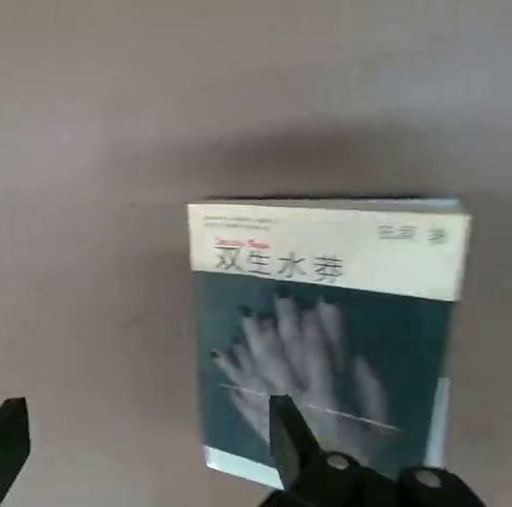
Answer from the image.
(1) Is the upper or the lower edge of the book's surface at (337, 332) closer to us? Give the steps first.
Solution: Normal (right, down, forward): [-0.30, 0.30, -0.90]
Result: Upper.
